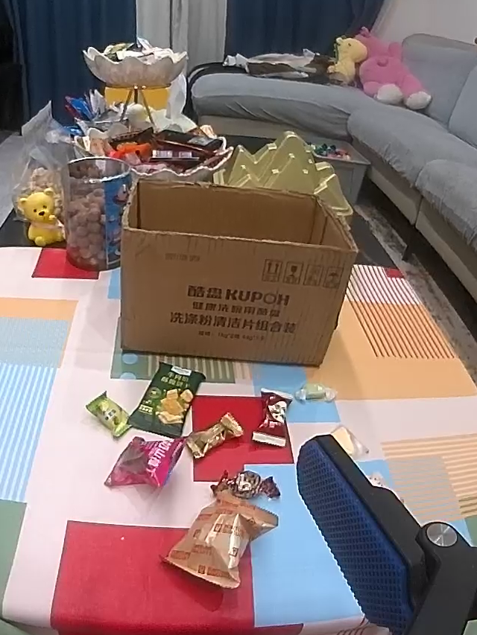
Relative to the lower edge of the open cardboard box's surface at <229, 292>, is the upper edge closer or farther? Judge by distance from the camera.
closer
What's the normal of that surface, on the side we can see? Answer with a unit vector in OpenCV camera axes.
[0.06, 0.62, -0.78]
